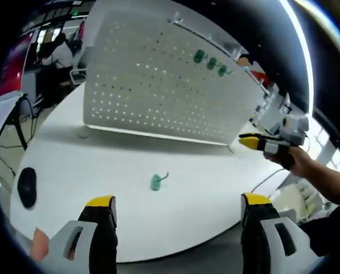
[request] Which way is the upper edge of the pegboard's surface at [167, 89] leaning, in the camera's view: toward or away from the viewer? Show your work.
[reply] Normal (right, down, forward): x=0.26, y=0.64, z=-0.72
Result: toward
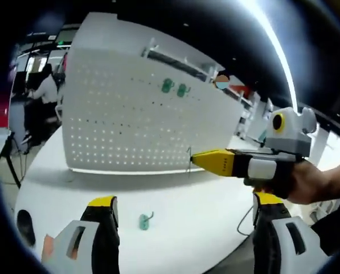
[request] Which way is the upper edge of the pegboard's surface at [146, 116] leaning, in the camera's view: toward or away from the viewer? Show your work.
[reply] Normal (right, down, forward): x=0.40, y=0.41, z=-0.82
Result: toward
